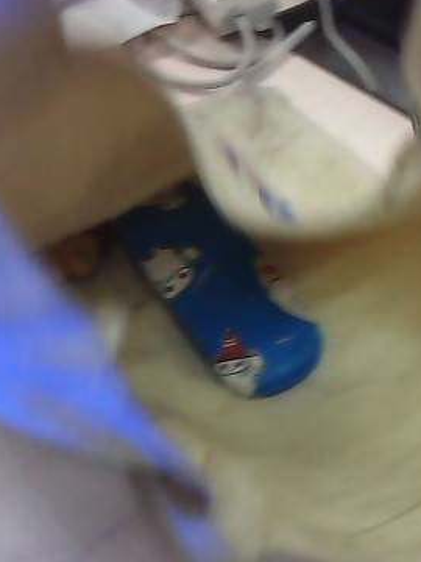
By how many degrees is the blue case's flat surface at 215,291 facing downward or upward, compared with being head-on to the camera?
34 deg upward.
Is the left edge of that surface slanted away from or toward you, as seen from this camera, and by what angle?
3 deg away from me.
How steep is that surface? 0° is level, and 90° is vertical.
10 deg.
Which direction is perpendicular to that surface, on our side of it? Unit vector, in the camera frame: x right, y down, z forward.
[-0.04, -0.58, -0.82]
